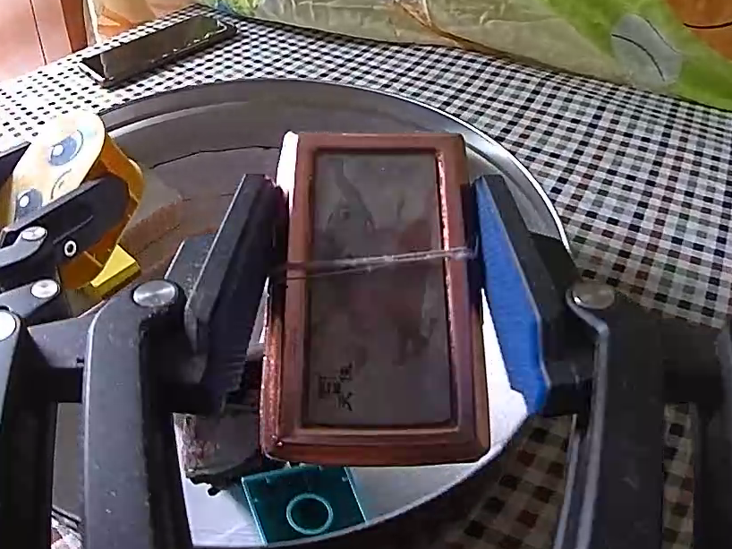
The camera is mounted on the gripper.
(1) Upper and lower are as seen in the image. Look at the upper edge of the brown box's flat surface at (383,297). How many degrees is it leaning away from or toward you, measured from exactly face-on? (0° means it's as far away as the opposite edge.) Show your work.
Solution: Normal (right, down, forward): (0.02, -0.32, -0.95)
Result: 16 degrees away.
